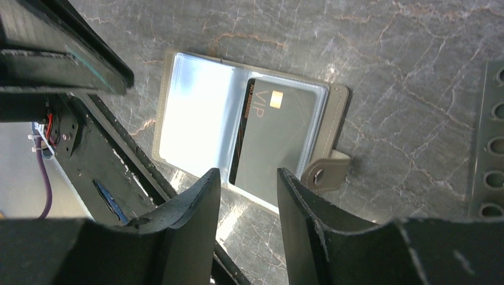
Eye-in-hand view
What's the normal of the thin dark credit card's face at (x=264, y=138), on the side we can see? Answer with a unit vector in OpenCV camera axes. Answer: (-0.54, 0.11, -0.84)
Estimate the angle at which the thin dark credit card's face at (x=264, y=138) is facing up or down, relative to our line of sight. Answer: 6 deg down
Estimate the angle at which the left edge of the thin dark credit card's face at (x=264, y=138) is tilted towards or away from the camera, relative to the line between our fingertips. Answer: 33 deg away from the camera
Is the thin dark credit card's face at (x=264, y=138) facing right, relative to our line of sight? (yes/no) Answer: no
